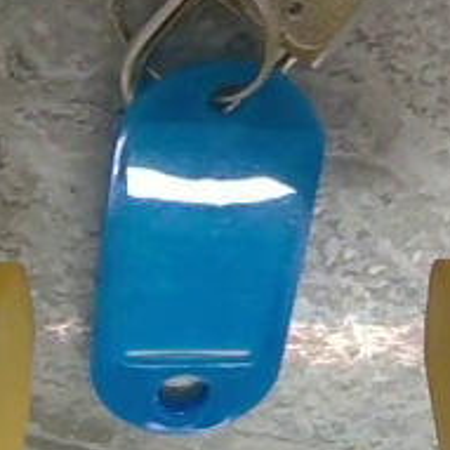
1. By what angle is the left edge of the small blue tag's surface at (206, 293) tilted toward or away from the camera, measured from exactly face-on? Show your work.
Normal (right, down, forward): (0.11, 0.58, -0.81)
Result: toward by 7°
